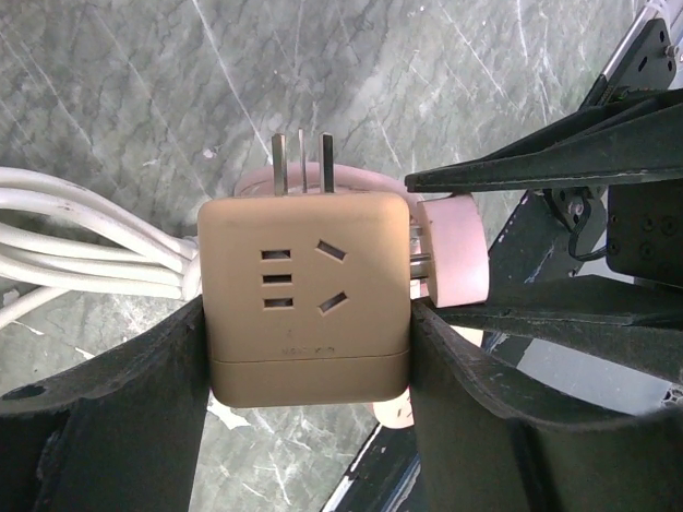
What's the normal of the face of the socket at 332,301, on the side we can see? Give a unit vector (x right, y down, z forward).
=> x=0.06, y=0.15, z=-0.99
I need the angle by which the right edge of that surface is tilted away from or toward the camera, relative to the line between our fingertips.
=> away by 2°
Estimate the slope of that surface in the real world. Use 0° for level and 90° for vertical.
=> 31°
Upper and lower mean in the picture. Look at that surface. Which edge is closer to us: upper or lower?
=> upper
